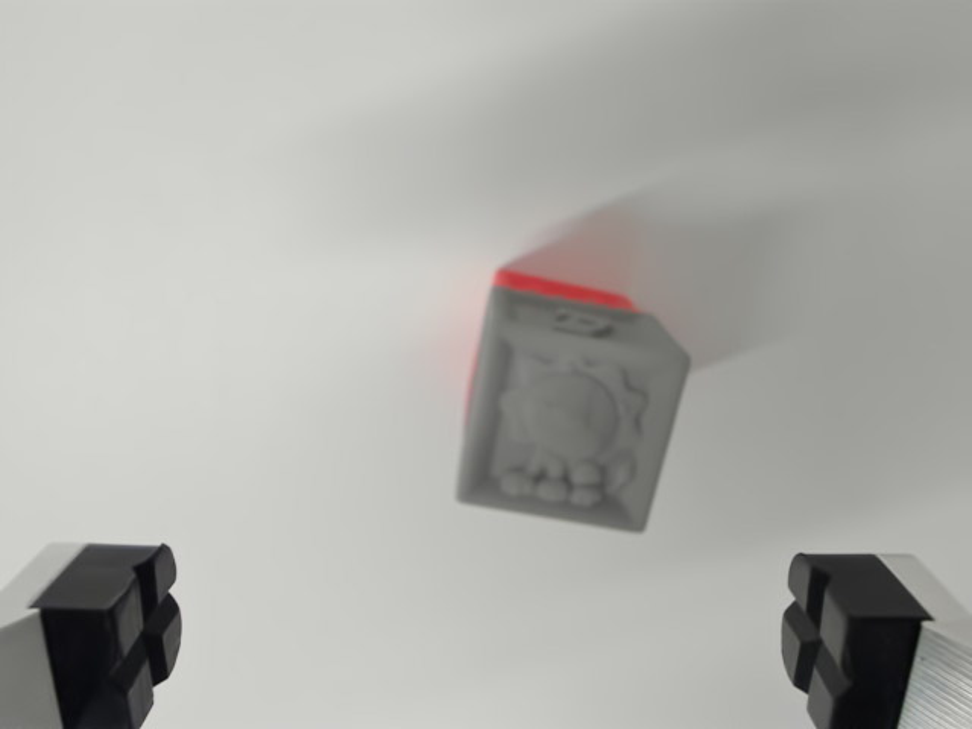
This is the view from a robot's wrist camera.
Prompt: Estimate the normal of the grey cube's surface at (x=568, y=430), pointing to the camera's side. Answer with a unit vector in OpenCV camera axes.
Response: [-0.03, 0.24, -0.97]

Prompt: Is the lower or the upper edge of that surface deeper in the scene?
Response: lower

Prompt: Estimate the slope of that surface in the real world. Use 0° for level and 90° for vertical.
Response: 3°

